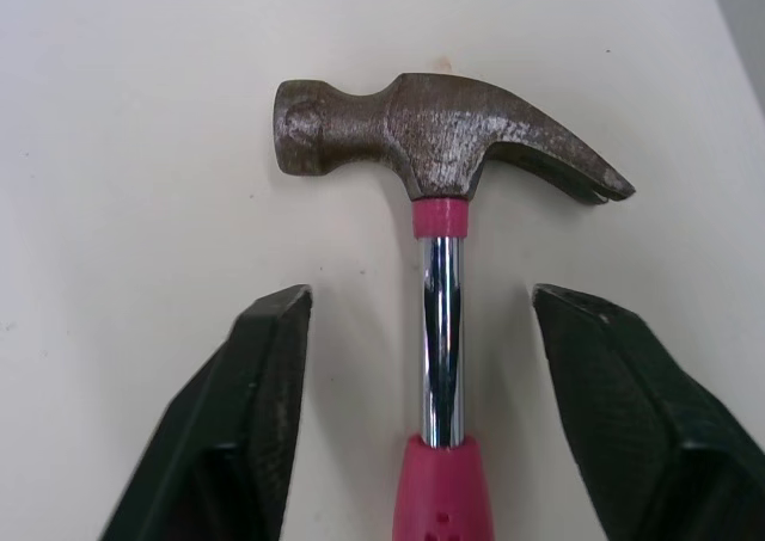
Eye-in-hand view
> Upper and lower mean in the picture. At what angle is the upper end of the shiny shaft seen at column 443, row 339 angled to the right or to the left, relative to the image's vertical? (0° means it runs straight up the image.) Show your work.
Ends: upper column 443, row 238; lower column 442, row 447
Result: 0 degrees
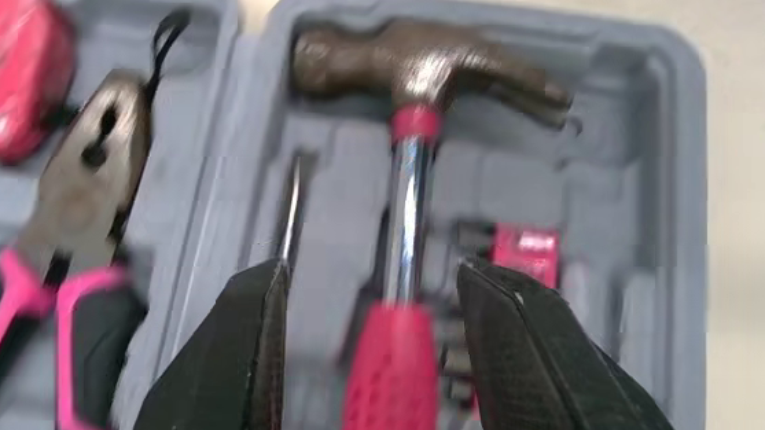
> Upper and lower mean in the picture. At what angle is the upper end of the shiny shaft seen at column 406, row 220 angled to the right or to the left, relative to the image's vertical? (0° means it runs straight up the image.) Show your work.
Ends: upper column 412, row 136; lower column 400, row 304
Result: right by 4 degrees
